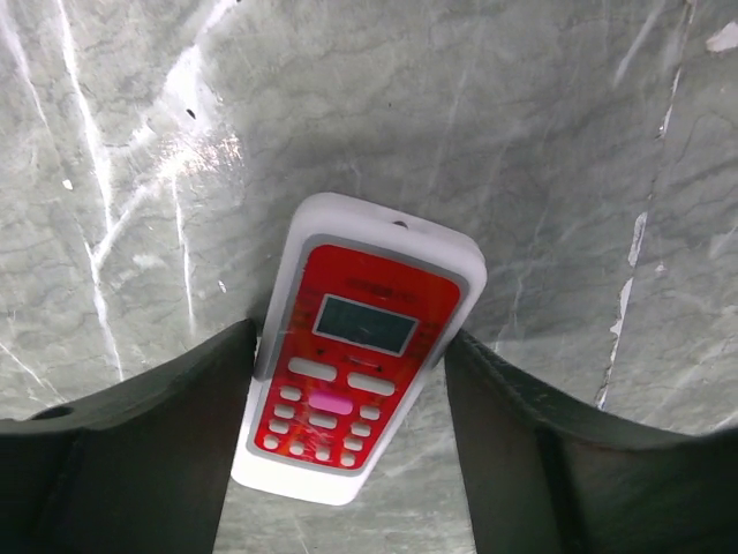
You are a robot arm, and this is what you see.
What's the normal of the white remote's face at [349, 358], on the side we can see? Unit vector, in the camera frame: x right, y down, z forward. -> x=-0.03, y=0.59, z=-0.81
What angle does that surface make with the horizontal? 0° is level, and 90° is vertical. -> 0°
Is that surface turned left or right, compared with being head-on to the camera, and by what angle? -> Left by 5°
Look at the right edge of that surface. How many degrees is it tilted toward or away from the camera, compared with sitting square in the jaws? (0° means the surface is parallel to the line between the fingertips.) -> Toward the camera by 1°
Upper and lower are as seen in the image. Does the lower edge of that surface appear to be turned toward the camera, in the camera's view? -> No
